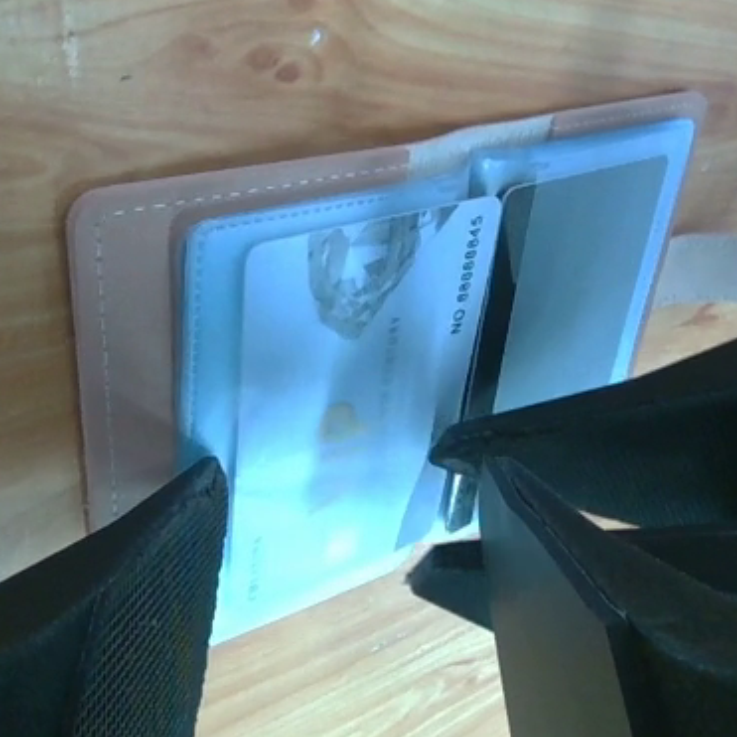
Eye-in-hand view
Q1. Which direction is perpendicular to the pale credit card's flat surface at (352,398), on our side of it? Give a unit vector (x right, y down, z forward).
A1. [0.61, 0.45, -0.66]

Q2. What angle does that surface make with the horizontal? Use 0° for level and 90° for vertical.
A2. 3 degrees

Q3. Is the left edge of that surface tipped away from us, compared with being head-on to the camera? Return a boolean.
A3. False

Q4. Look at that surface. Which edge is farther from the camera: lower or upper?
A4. Lower

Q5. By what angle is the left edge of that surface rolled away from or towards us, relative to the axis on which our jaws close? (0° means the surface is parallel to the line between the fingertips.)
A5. 37 degrees towards

